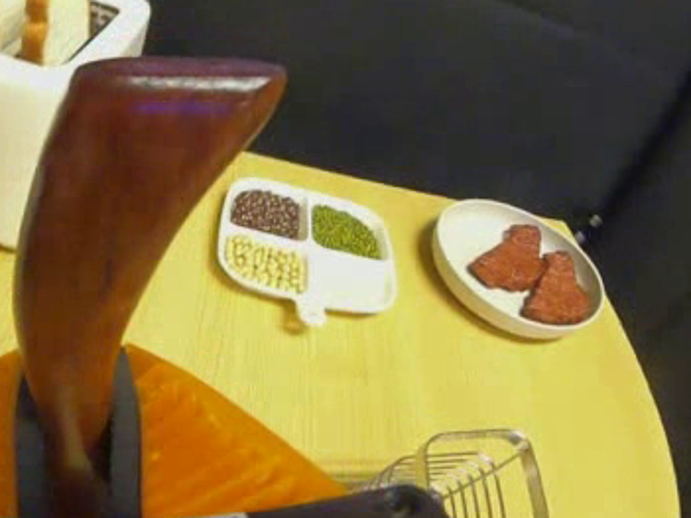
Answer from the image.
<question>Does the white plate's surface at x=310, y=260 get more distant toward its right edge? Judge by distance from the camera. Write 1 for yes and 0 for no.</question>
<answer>1</answer>
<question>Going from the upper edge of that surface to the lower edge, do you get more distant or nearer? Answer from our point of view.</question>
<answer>nearer</answer>
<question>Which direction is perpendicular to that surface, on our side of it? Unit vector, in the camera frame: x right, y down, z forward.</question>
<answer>x=0.39, y=-0.69, z=-0.61</answer>
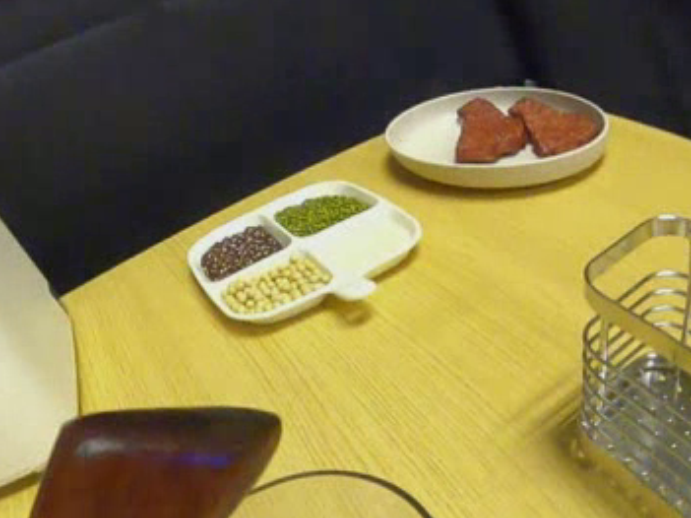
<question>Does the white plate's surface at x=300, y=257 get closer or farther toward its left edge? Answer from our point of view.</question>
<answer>farther</answer>
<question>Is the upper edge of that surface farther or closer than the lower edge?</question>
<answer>farther</answer>
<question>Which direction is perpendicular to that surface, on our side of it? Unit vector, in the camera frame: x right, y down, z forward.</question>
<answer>x=-0.26, y=-0.80, z=-0.54</answer>
